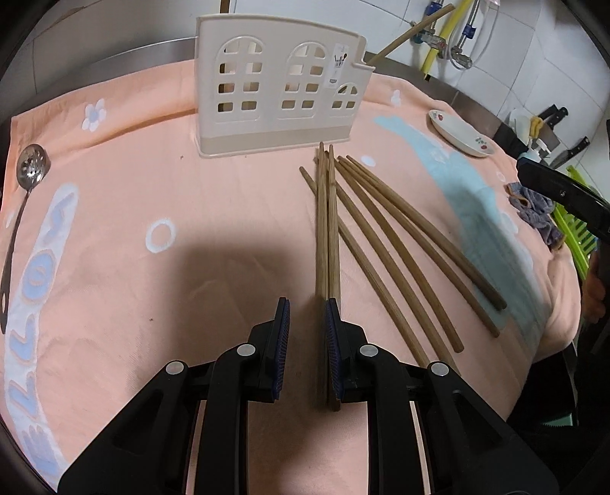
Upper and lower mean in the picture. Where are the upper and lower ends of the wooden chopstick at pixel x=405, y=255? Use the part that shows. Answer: x=337, y=164 and x=461, y=352
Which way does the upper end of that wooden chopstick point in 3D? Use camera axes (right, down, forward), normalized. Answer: [-0.39, -0.79, 0.47]
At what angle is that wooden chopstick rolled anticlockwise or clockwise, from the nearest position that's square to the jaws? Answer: 32° anticlockwise
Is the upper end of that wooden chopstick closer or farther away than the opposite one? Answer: farther away
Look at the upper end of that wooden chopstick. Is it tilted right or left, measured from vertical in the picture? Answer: left
